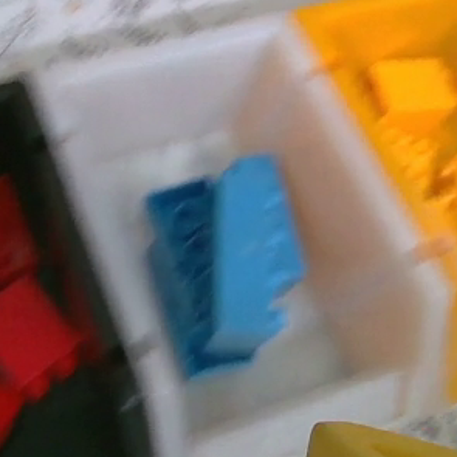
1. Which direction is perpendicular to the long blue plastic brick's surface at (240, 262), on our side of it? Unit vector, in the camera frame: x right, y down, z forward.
[0.23, -0.39, -0.89]
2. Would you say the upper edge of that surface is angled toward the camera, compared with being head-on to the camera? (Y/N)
N
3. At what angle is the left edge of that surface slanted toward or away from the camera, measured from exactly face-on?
15° toward
